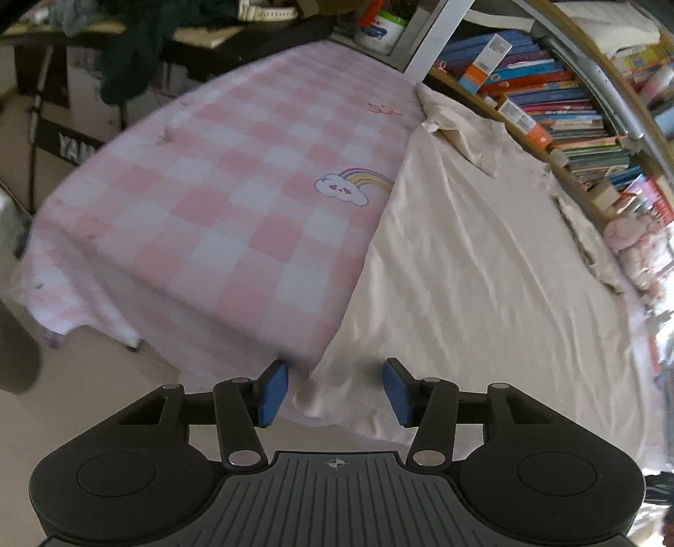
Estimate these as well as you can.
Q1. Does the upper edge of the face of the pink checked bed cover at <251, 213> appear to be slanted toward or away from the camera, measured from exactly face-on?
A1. Away.

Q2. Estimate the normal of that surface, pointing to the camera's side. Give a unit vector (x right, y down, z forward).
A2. [0.39, -0.53, -0.76]

